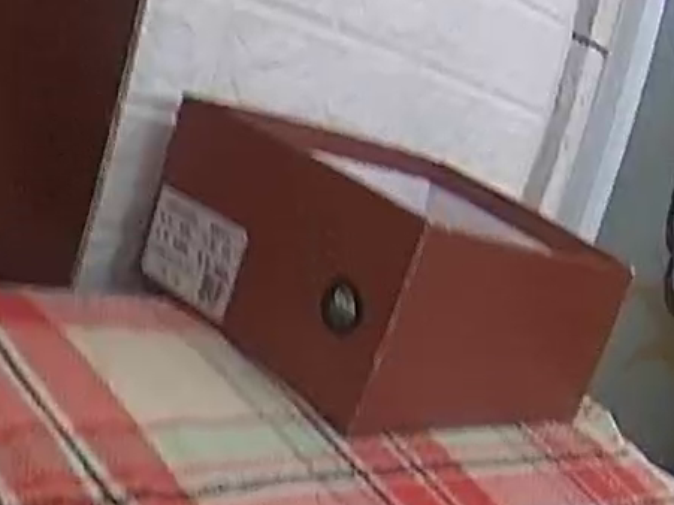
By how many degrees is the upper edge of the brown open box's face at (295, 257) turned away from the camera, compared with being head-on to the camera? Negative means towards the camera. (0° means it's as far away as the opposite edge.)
4

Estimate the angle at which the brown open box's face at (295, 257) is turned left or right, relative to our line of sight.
left by 39 deg

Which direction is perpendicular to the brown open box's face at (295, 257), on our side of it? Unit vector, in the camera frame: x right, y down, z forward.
x=-0.59, y=-0.06, z=-0.80

